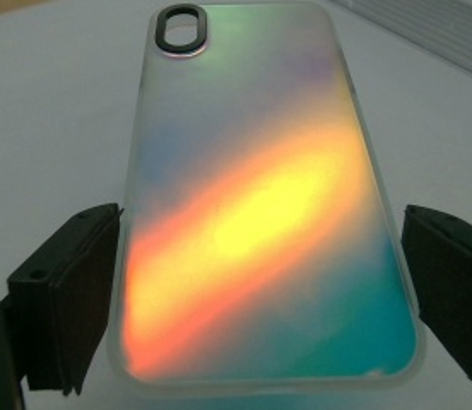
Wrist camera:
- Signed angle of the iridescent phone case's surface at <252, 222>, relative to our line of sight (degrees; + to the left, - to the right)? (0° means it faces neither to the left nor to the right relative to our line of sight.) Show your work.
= Normal (right, down, forward): (0.01, -0.42, -0.91)
Result: -3
